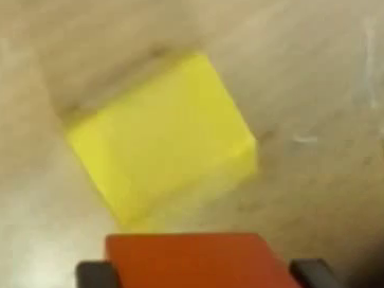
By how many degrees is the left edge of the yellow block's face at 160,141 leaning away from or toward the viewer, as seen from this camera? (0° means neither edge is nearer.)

5 deg toward the viewer

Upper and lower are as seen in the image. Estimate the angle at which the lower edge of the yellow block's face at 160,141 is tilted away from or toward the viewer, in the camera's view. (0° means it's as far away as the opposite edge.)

6 deg toward the viewer

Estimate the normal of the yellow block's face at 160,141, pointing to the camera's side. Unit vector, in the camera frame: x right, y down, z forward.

(0.12, -0.09, -0.99)

